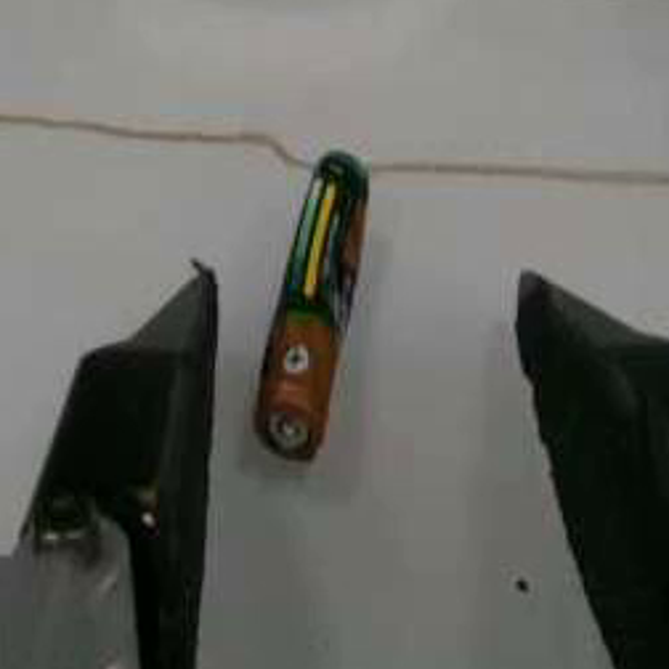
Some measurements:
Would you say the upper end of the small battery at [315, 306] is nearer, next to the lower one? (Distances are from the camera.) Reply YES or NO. NO
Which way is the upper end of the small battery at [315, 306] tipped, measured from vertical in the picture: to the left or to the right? To the right.
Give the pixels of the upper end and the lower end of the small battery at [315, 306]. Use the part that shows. [349, 154] and [282, 456]
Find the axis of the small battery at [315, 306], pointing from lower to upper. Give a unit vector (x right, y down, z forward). [0.21, -0.76, 0.62]
